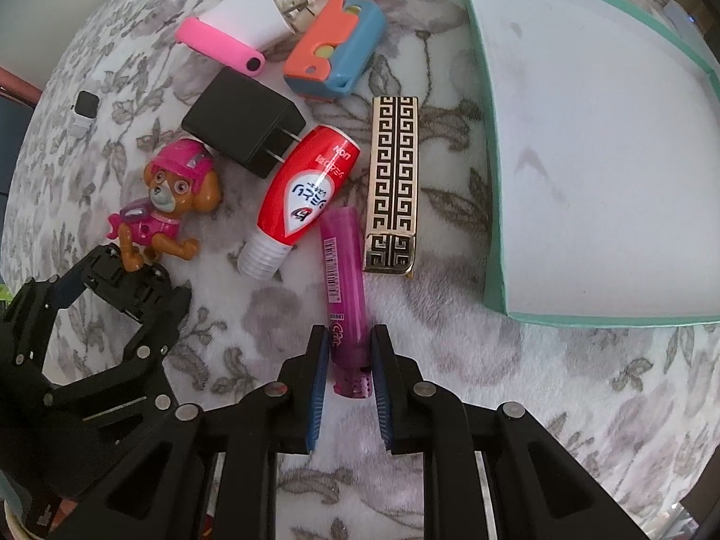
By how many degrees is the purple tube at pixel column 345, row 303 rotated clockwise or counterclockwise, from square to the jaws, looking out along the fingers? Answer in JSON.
{"direction": "counterclockwise", "degrees": 7}
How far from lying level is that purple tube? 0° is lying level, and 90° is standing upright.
4 degrees
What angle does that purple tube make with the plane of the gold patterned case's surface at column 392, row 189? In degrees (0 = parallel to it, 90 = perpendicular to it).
4 degrees
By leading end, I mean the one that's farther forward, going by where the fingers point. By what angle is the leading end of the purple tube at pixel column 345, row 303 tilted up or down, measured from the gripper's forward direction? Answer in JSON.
{"direction": "up", "degrees": 74}
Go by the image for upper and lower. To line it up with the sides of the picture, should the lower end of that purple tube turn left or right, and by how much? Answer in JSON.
{"turn": "left", "degrees": 6}
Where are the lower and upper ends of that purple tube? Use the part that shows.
column 356, row 398 and column 335, row 207
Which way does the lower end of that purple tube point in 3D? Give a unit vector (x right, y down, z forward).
[0.11, 0.99, 0.02]
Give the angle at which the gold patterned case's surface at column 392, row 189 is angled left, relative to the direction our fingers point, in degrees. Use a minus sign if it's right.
11
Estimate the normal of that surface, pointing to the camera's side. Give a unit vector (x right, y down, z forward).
[-0.12, -0.03, -0.99]
